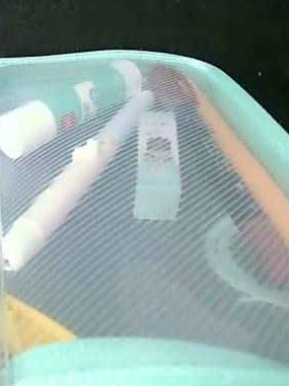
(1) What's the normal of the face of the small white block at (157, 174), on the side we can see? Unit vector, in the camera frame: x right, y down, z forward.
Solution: [0.11, -0.49, -0.87]
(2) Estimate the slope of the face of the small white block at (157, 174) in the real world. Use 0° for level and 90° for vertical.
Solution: 32 degrees
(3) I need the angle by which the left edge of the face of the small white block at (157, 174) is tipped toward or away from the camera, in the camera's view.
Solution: 9 degrees toward
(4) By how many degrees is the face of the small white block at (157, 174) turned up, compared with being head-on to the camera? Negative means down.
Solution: 32
